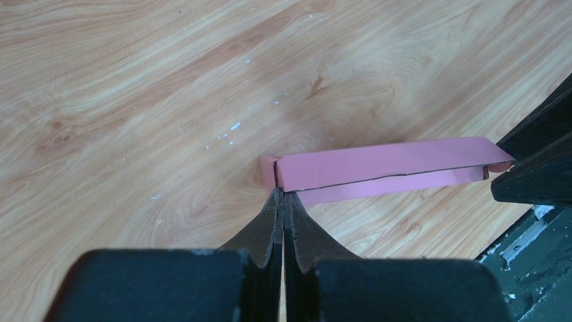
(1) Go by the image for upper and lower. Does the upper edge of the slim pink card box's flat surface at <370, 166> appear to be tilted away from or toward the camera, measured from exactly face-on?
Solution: Away from the camera.
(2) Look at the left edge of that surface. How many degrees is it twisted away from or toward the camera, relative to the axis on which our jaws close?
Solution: 3 deg toward the camera.
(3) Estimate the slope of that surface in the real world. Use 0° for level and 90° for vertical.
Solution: 36 deg.
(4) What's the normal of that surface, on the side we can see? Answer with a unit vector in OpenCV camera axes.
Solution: [0.06, -0.64, -0.76]
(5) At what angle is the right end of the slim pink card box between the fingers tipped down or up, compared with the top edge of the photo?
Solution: 6 deg up.
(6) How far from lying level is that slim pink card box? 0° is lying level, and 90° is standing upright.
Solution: 0 deg.
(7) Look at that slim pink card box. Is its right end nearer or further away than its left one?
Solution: Further away.
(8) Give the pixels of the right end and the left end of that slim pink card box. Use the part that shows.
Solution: <513, 156> and <261, 181>
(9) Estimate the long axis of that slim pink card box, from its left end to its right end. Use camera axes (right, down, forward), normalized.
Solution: [0.98, -0.09, 0.19]
